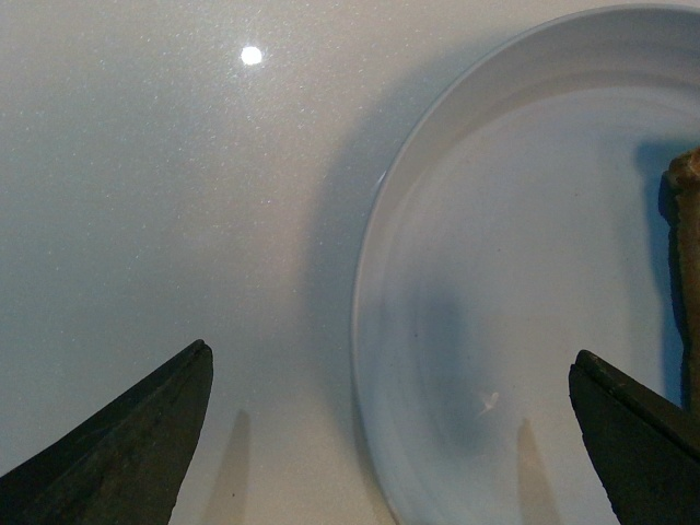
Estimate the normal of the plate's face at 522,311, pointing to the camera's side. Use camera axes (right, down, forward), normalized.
[0.12, -0.11, -0.99]
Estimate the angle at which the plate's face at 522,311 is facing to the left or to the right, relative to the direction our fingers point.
7 deg to the right.
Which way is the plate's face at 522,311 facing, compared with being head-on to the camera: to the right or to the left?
To the right.
